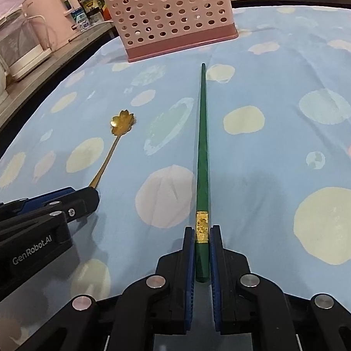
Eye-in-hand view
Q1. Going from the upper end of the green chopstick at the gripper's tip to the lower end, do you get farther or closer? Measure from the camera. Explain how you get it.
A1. Ends: lower (202,282); upper (203,63)
Axis, upper to lower (right, down, forward): [-0.08, 0.75, -0.66]
Result: Closer

